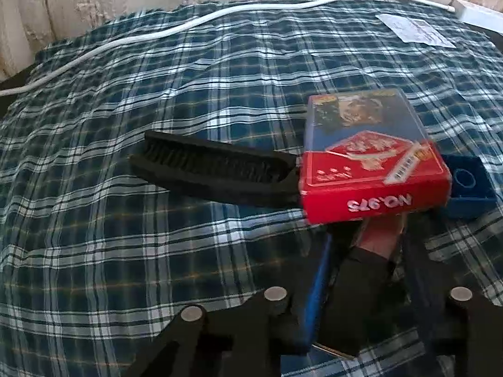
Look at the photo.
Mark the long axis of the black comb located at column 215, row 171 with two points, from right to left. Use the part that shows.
column 302, row 187 and column 130, row 152
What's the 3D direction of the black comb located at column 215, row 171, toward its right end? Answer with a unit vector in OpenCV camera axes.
(0.96, 0.18, -0.23)
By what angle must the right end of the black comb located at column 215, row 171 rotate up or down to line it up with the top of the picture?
Turn it 12° up
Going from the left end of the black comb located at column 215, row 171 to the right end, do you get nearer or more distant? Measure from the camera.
Nearer
